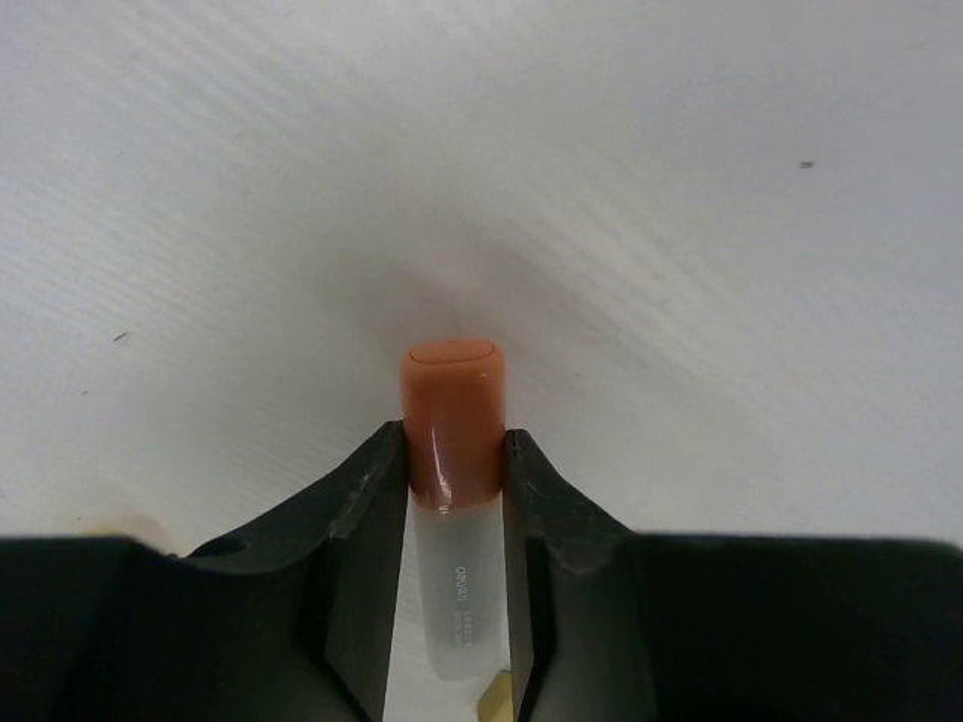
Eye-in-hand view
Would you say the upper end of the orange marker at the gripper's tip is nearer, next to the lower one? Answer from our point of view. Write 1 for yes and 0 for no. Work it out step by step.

Ends: upper [450, 339]; lower [465, 678]
Axis, lower to upper (right, down, forward): (-0.01, -0.90, -0.45)
Result: 1

